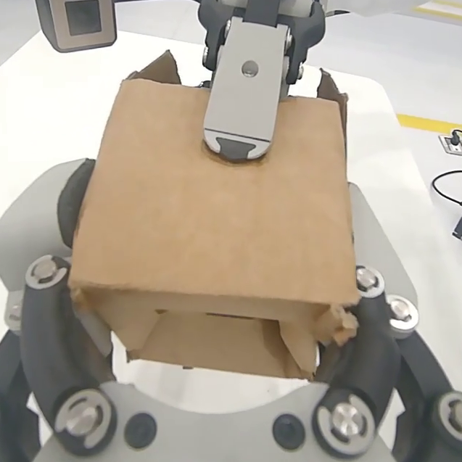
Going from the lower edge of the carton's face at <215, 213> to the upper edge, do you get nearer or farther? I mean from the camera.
Farther
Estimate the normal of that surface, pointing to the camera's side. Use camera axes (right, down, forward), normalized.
(0.03, -0.43, -0.90)
